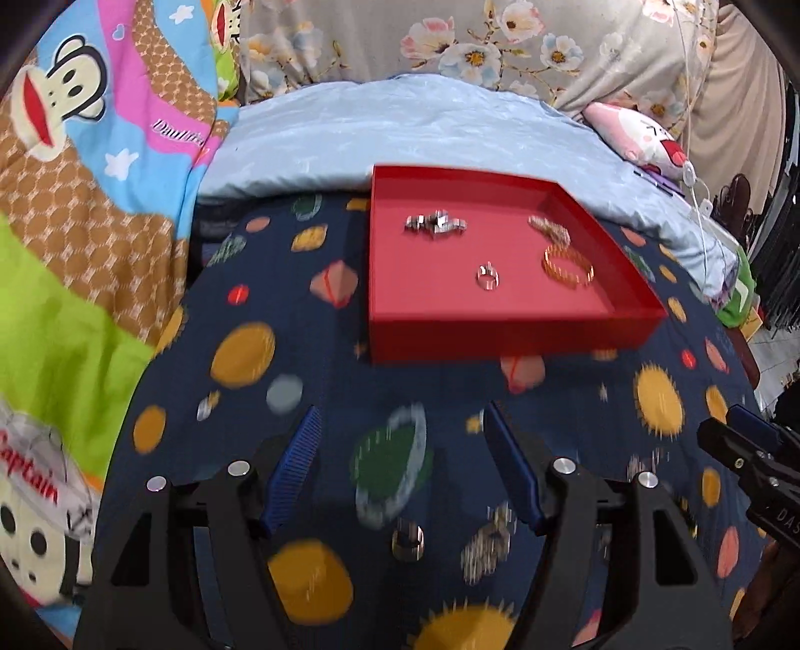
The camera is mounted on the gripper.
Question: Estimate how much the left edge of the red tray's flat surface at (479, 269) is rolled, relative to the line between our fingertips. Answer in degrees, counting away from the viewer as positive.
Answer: -2

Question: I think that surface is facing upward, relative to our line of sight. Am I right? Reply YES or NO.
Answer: YES

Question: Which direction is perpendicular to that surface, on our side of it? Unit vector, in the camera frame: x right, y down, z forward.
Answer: [0.04, -0.64, -0.77]

